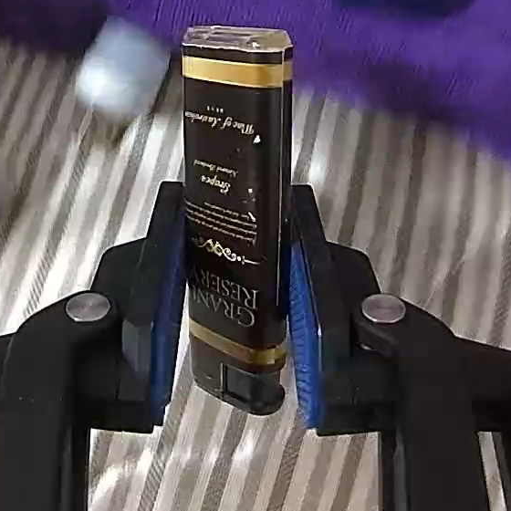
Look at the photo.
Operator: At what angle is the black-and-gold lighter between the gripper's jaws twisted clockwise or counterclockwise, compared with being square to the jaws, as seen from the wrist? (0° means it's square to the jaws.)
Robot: 0°.
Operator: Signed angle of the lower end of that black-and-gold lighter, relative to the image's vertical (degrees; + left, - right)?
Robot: 0
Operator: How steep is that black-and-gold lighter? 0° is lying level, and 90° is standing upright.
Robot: 34°.
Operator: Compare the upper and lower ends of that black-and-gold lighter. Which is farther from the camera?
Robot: The lower end.
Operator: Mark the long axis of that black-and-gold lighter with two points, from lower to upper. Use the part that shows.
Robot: column 235, row 414 and column 237, row 25
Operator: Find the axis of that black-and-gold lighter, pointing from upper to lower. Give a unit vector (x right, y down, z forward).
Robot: [-0.01, 0.91, 0.41]
